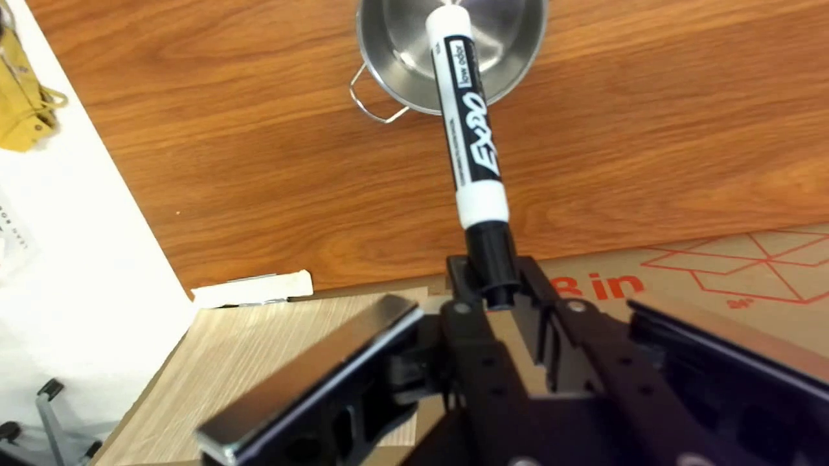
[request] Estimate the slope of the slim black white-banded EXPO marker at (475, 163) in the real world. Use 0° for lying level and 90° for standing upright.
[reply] 49°.
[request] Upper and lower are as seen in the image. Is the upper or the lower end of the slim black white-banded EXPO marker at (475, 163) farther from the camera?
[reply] Upper.
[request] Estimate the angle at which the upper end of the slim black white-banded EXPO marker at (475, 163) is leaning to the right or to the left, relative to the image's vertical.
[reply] 10° left.
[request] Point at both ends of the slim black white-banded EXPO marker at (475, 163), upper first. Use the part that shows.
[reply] (446, 5) and (502, 308)
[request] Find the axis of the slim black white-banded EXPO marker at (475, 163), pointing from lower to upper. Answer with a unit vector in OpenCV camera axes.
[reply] [-0.11, -0.93, 0.36]
